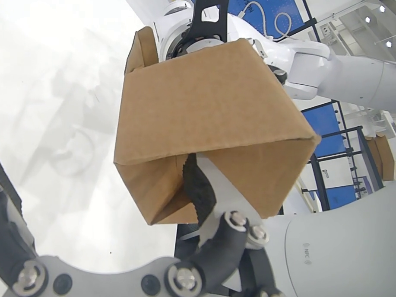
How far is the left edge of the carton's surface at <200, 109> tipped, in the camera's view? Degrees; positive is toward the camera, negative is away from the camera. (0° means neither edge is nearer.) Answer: -3
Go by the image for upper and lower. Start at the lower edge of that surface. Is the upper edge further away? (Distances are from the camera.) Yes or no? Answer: Yes.
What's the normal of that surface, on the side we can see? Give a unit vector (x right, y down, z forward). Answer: (-0.03, -0.54, -0.84)
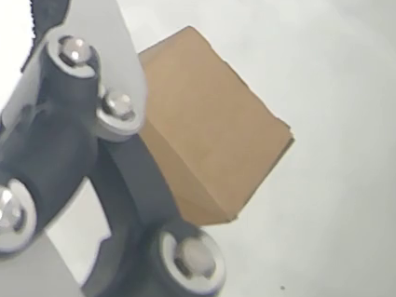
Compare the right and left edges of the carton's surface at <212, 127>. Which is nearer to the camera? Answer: Left.
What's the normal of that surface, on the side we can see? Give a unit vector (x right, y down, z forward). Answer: (0.64, -0.27, -0.72)
